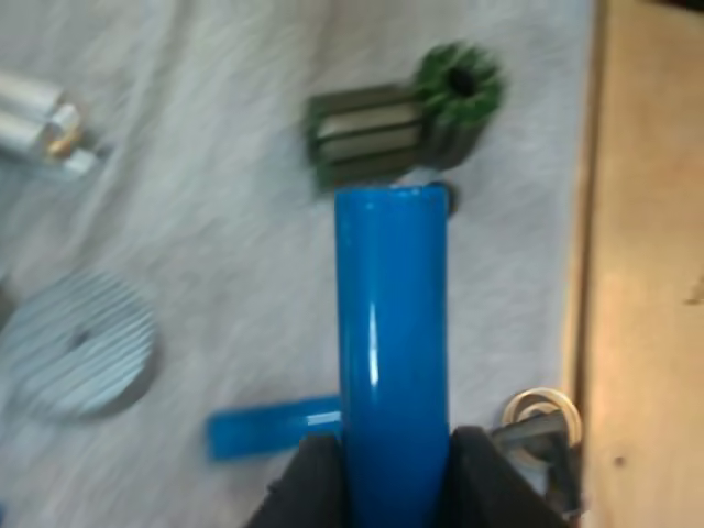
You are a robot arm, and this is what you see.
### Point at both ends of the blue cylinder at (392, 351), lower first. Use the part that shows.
(397, 527) and (388, 187)

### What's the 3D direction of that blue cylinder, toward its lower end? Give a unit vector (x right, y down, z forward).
[0.03, 1.00, 0.09]

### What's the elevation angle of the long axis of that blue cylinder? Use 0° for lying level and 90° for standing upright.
24 degrees

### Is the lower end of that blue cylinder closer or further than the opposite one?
further

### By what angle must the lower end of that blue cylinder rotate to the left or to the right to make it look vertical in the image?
turn it 2 degrees left

